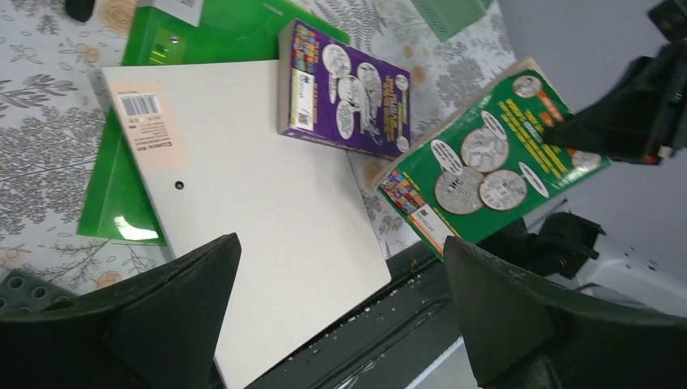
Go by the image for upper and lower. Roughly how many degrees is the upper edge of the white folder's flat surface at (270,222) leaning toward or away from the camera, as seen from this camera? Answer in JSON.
{"direction": "away", "degrees": 6}

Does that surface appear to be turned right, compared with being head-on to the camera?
Yes.

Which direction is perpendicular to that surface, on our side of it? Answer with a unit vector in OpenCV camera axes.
x=0.64, y=-0.16, z=-0.75

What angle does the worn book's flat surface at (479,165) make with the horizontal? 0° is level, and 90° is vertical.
58°.

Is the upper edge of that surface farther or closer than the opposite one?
Closer.

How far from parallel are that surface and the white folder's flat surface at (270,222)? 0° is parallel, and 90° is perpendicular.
63°.

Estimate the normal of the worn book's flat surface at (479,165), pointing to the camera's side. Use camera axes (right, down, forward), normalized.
x=-0.26, y=0.35, z=-0.90

